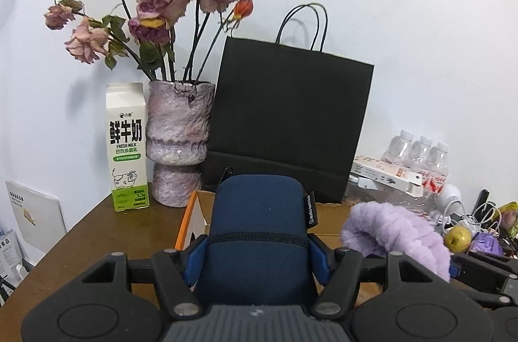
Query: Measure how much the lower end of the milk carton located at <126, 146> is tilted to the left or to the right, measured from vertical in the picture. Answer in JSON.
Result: {"direction": "right", "degrees": 1}
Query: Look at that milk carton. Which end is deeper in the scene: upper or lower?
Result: Lower.
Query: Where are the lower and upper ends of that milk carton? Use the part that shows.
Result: <131, 209> and <128, 83>
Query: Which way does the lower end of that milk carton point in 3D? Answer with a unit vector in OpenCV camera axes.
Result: (-0.13, 0.94, 0.32)
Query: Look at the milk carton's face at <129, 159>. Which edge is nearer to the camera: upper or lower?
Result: Upper.
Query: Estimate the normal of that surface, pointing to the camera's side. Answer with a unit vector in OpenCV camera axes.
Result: (0.57, 0.36, -0.74)
